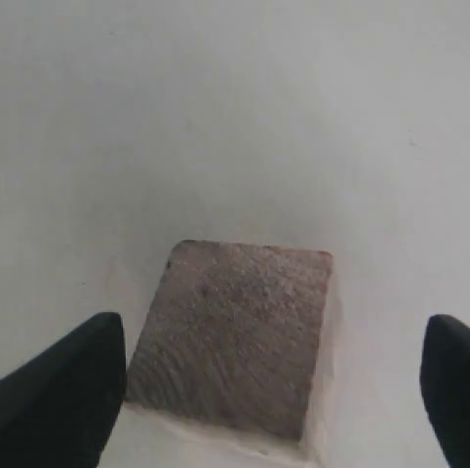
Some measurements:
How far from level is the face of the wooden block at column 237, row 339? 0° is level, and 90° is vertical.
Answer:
4 degrees
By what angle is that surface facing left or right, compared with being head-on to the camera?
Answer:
left by 7 degrees
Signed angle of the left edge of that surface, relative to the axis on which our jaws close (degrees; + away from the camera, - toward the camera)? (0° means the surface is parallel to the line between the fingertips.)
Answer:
5
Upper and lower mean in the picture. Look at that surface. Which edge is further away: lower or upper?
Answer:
the upper edge
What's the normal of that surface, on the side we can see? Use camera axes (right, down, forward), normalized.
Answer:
(-0.12, -0.56, -0.82)
